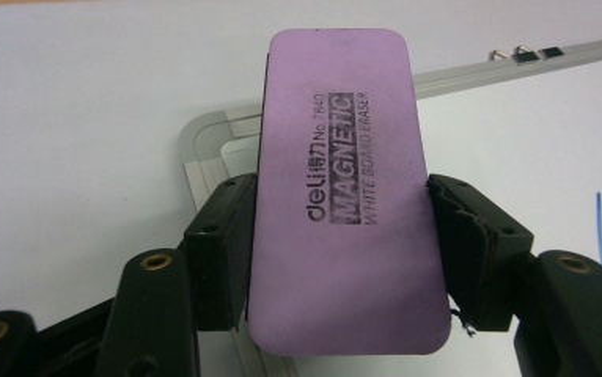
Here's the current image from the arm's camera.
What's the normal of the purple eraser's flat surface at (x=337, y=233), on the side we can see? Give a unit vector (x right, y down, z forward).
x=-0.03, y=-0.34, z=-0.94
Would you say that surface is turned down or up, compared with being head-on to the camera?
Up
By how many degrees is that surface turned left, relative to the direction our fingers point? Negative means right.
1
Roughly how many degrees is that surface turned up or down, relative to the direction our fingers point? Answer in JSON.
{"direction": "up", "degrees": 37}
